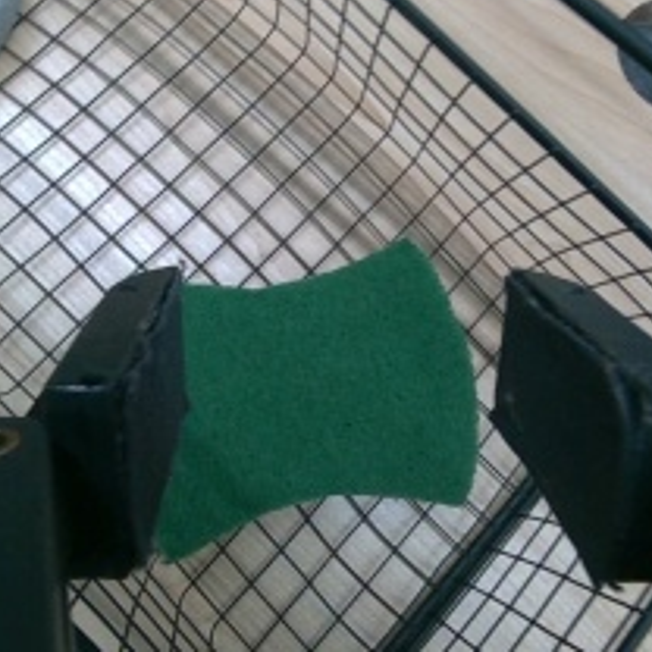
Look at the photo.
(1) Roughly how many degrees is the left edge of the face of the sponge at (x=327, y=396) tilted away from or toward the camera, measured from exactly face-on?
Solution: toward by 9 degrees
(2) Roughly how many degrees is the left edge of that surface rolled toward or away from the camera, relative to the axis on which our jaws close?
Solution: toward by 5 degrees
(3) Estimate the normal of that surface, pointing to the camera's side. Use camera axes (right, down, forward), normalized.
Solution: x=0.16, y=-0.14, z=-0.98
